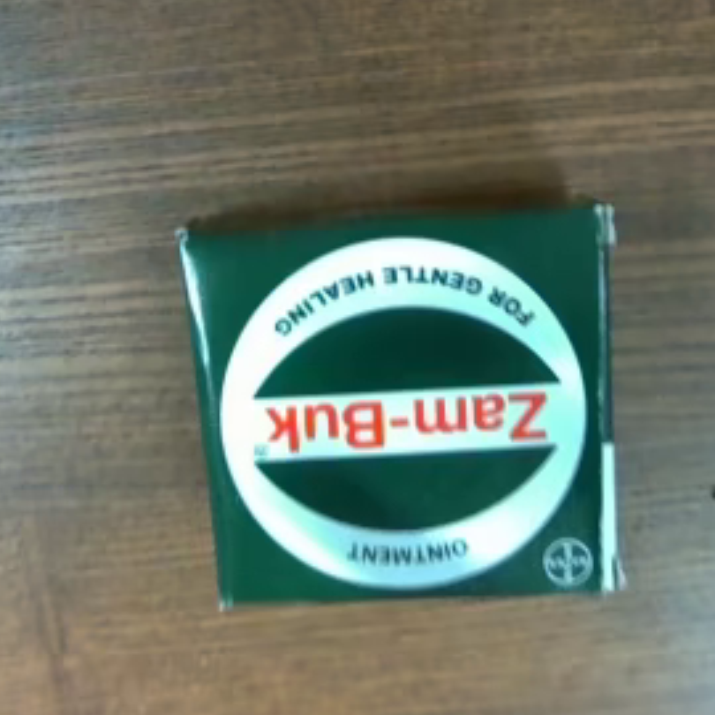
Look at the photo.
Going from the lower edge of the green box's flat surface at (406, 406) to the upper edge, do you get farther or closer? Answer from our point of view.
closer
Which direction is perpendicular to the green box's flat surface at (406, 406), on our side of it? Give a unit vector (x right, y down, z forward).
x=-0.02, y=0.23, z=-0.97
